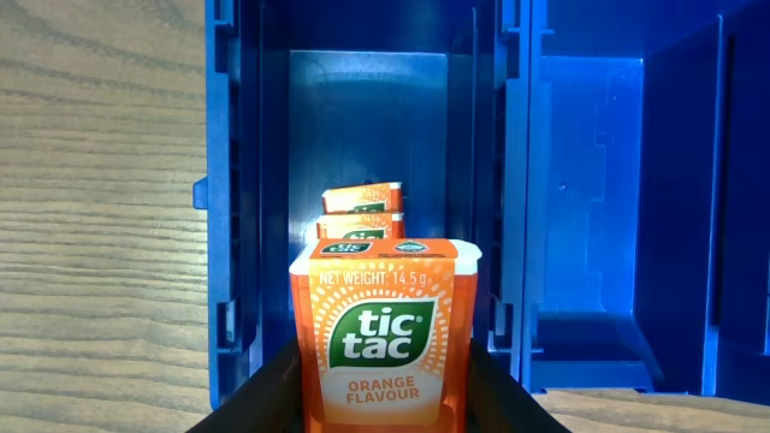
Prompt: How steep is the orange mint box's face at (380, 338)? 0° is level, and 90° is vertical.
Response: 7°

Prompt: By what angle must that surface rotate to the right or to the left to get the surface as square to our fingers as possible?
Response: Turn it left by 4°

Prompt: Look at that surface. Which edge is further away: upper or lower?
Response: Lower

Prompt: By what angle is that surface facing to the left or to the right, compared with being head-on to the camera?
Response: Right by 1°

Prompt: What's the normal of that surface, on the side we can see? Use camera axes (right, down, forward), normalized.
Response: [0.02, 0.17, -0.99]

